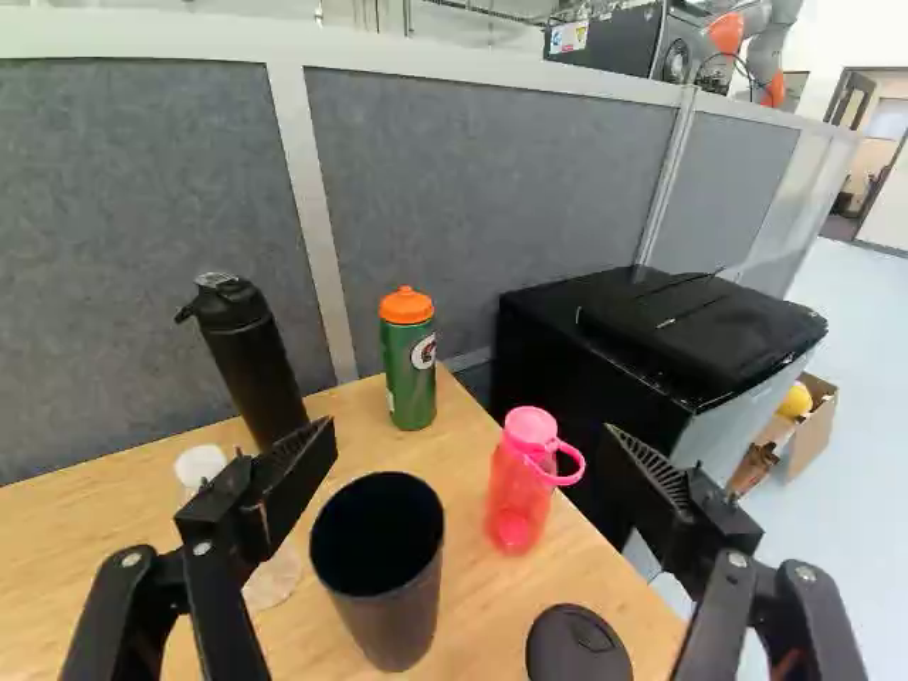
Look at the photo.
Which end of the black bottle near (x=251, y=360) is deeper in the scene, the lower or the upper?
lower

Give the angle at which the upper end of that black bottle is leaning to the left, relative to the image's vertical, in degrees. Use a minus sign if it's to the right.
22

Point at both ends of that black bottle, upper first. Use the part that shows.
(x=216, y=271) and (x=284, y=441)

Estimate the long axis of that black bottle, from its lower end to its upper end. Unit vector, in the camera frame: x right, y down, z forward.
[-0.02, -0.87, -0.49]

